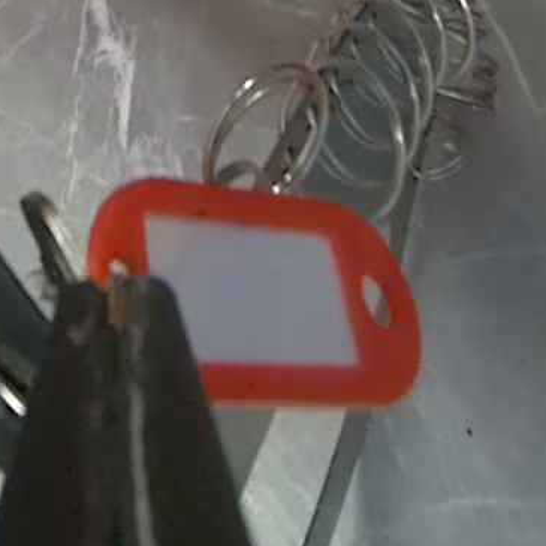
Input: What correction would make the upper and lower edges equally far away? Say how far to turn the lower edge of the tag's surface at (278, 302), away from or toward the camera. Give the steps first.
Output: Normal (right, down, forward): [0.63, -0.07, -0.77]
Result: Turn it 4° away from the camera.
